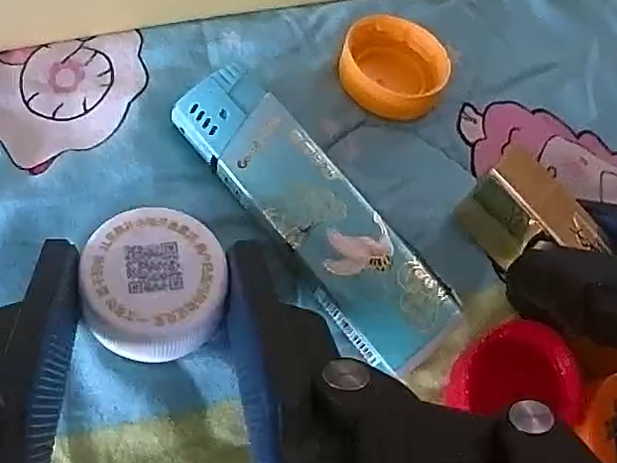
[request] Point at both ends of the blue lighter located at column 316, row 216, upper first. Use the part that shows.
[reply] column 197, row 83 and column 432, row 350
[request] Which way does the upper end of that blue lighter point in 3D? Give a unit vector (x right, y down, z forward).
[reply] (-0.64, -0.73, 0.23)
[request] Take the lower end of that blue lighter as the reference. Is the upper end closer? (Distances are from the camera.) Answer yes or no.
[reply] no
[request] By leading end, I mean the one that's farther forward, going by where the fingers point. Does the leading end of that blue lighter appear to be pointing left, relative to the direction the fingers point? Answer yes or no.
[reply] yes
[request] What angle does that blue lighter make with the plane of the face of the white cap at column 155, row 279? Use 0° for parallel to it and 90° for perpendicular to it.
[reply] 0 deg
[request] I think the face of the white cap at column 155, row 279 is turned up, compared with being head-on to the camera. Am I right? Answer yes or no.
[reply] yes
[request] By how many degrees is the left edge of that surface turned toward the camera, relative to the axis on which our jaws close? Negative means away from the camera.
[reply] 1
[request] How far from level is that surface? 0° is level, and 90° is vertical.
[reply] 1 deg
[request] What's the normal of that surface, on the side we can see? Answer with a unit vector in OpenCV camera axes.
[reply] (0.23, -0.46, -0.86)
